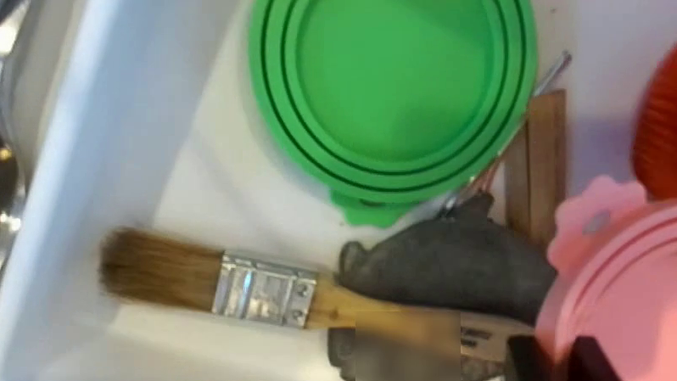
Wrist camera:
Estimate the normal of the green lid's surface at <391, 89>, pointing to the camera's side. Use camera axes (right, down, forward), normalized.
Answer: [0.11, 0.26, -0.96]
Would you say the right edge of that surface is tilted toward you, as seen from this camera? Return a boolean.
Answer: False
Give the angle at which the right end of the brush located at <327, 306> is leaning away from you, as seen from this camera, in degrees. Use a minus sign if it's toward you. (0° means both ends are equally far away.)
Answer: 11
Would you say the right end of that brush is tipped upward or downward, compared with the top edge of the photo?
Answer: Down
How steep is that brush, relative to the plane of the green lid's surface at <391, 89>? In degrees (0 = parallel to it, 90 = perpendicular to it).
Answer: 2 degrees
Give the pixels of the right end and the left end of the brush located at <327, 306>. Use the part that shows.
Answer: <528, 348> and <100, 259>
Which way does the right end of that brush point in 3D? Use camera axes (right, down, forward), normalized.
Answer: [0.96, 0.25, 0.14]
